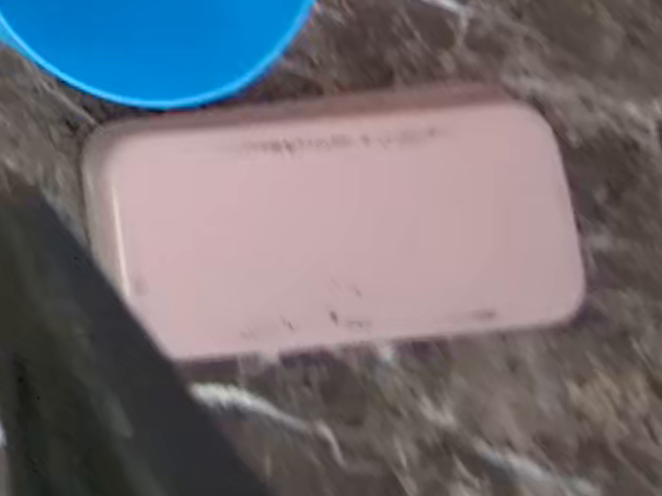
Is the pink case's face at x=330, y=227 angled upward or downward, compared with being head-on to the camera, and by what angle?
Down by 14 degrees

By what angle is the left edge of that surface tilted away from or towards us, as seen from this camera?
Towards by 32 degrees

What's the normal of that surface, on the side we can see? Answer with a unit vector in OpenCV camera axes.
(0.52, 0.22, -0.82)

